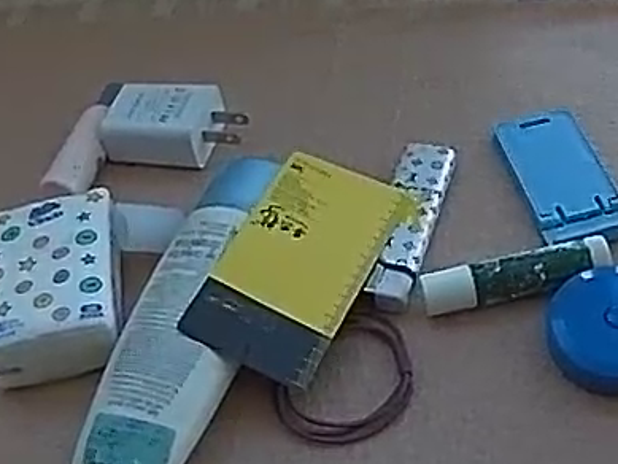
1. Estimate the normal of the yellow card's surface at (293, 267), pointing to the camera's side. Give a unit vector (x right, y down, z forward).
(0.15, -0.56, -0.82)
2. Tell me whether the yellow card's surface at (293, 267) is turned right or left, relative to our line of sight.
Right.
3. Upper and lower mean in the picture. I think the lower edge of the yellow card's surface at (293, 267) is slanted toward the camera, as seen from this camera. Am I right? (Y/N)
Y
